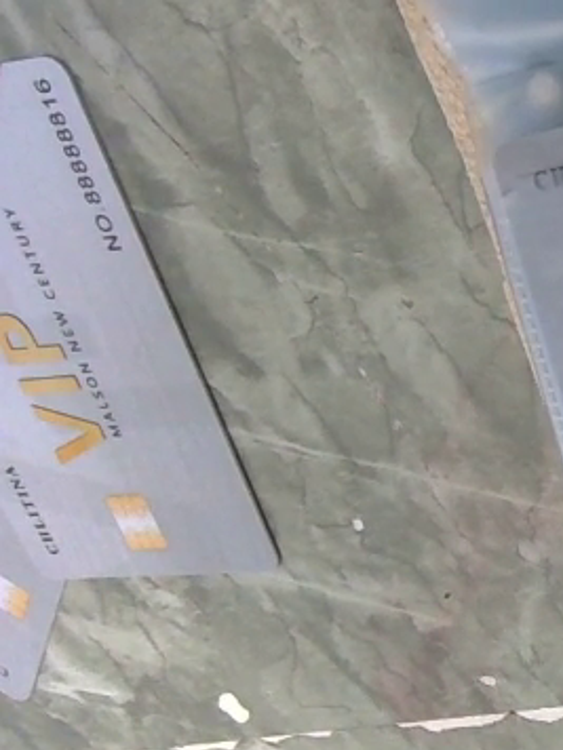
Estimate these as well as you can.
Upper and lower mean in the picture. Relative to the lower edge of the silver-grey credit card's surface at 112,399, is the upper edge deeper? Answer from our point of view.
no
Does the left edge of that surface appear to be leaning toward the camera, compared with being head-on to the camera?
no
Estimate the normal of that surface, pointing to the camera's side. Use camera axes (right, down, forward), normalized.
x=-0.64, y=0.31, z=-0.71
